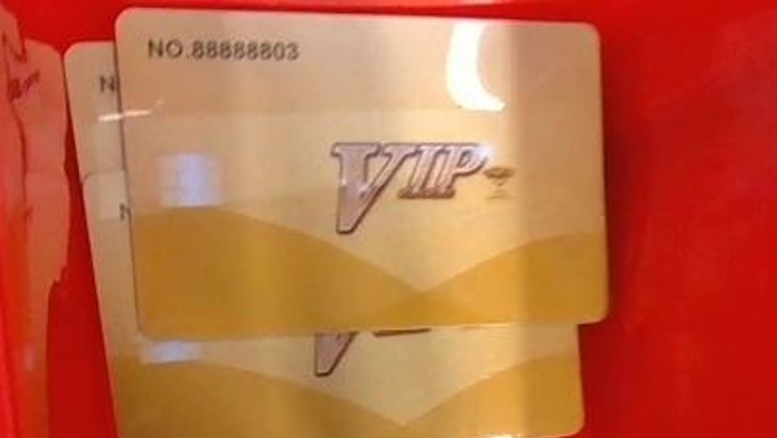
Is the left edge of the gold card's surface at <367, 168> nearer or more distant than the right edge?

Nearer.

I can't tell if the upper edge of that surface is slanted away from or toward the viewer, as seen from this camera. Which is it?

Away from the viewer.

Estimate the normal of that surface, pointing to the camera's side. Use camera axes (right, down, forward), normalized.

[0.25, -0.13, -0.96]

